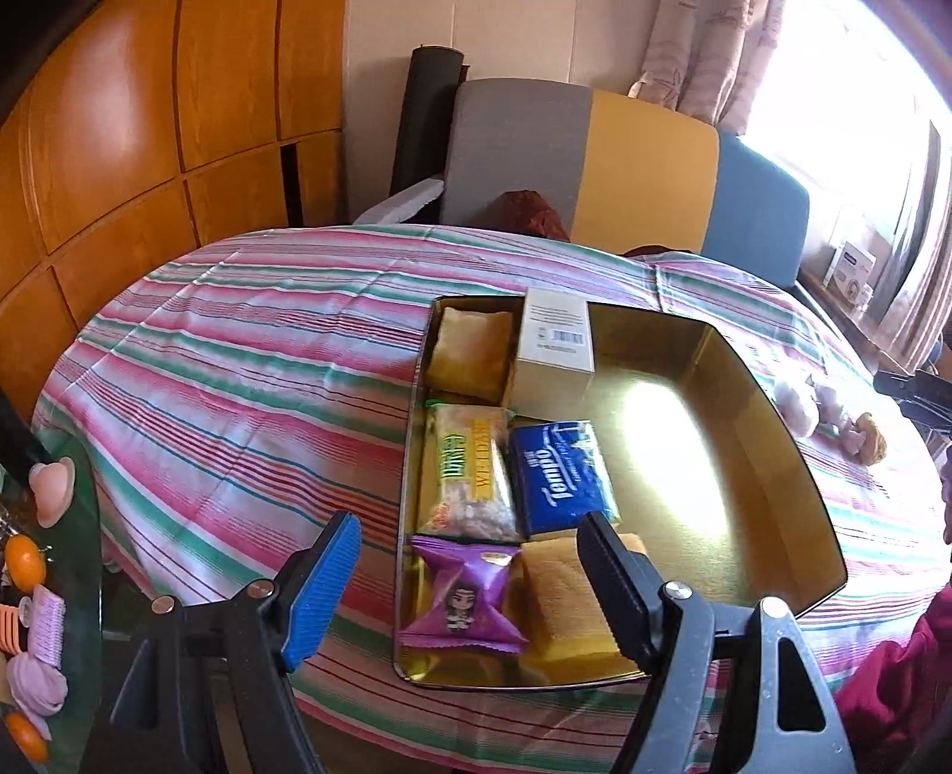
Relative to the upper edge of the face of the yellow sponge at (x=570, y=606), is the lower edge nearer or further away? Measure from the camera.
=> nearer
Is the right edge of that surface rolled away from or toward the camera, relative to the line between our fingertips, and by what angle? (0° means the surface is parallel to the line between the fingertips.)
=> toward the camera by 3 degrees
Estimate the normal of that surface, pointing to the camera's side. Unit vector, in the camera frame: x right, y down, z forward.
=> (-0.03, -0.70, -0.71)
